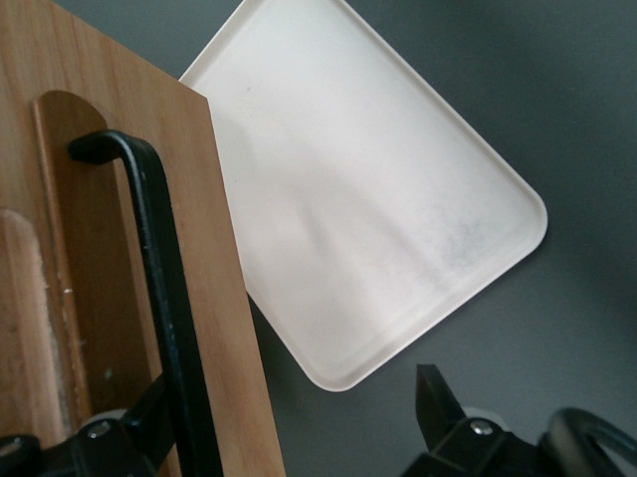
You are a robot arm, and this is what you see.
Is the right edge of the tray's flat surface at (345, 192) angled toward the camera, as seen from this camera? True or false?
True
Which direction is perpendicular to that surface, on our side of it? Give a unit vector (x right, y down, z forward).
[-0.35, 0.00, -0.94]
